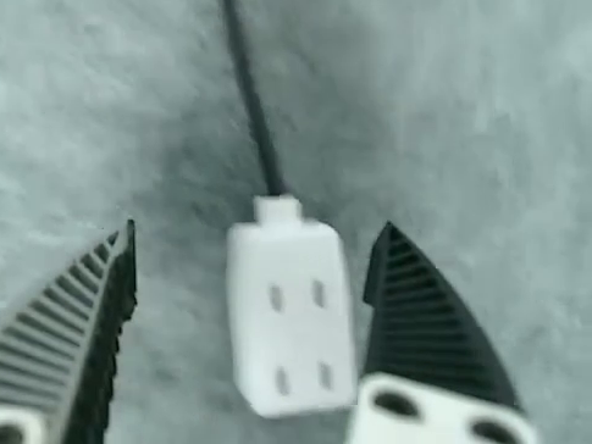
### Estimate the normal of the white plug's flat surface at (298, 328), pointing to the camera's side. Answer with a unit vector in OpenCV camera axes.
[0.24, 0.09, -0.97]

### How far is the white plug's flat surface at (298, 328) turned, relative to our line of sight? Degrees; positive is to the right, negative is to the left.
14

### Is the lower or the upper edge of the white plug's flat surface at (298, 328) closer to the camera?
the upper edge

